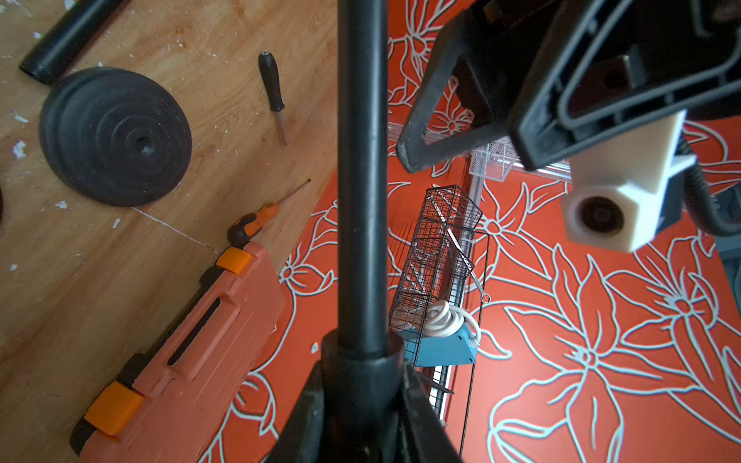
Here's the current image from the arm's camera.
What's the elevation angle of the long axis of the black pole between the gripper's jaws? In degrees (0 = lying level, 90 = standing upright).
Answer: 15°
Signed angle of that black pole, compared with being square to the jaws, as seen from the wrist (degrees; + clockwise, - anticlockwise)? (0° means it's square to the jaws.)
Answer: 1
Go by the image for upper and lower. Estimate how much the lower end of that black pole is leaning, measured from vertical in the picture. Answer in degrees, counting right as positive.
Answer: -1
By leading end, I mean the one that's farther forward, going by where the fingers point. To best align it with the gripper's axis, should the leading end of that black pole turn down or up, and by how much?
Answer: turn it 64° down
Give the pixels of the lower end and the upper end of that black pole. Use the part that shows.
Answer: x=359, y=357 and x=365, y=0
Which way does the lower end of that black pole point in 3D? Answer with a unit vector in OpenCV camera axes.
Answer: [-0.02, 1.00, 0.03]
